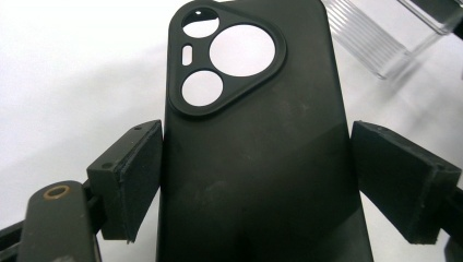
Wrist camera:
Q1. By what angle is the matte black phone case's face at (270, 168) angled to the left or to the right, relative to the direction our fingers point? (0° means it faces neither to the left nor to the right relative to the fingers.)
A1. 0°

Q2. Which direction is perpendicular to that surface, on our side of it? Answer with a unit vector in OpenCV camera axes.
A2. (0.00, -0.23, -0.97)

